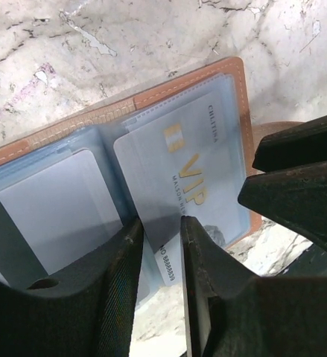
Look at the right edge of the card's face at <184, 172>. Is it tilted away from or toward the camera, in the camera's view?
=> away
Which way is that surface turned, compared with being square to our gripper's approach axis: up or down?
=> up
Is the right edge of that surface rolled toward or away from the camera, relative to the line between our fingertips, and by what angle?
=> 34 degrees away
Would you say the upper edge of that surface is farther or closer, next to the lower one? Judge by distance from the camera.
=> closer
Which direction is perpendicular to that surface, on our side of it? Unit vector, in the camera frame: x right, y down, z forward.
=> (0.54, 0.27, -0.80)
